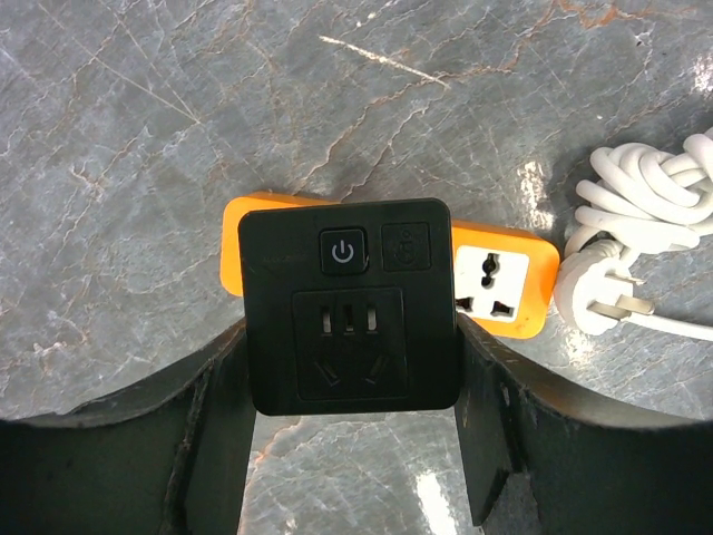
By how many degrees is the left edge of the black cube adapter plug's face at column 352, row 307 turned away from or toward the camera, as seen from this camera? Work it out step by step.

Normal (right, down, forward): x=-0.05, y=0.05, z=-1.00
Result: Away by 3°

